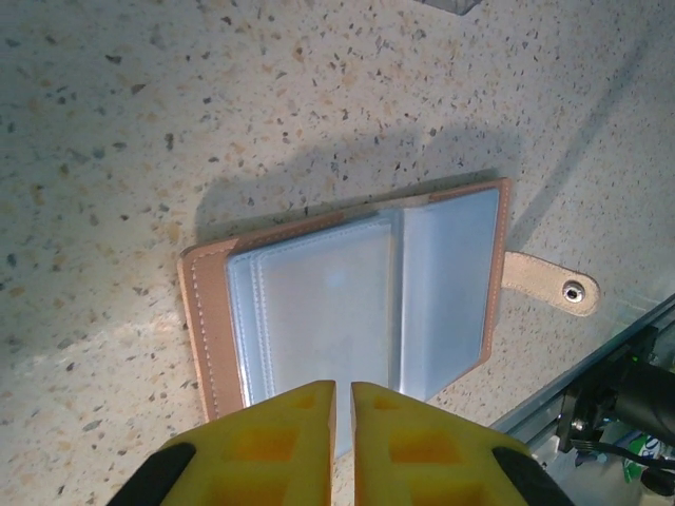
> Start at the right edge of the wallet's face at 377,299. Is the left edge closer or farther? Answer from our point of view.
closer
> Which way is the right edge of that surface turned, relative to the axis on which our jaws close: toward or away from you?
away
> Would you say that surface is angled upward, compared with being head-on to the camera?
no
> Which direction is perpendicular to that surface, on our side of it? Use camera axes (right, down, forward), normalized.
(0.60, 0.28, -0.75)
